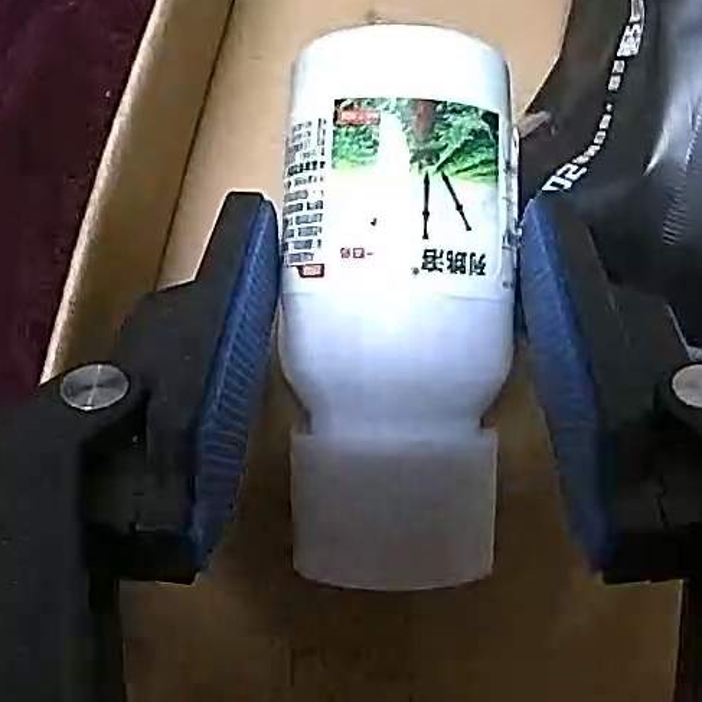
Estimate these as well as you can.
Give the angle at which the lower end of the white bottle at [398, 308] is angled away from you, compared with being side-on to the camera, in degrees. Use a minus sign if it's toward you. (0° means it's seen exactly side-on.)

2

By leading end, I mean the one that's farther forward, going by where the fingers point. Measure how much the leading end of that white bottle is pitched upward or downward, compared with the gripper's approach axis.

Up by 57°.

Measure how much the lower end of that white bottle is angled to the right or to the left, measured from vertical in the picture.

Right by 1°.

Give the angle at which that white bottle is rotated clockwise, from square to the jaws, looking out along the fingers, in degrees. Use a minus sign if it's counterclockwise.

-2

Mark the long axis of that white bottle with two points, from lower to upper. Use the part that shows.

[404, 589] and [391, 25]

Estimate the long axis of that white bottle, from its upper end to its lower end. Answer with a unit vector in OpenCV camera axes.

(0.02, 1.00, 0.08)

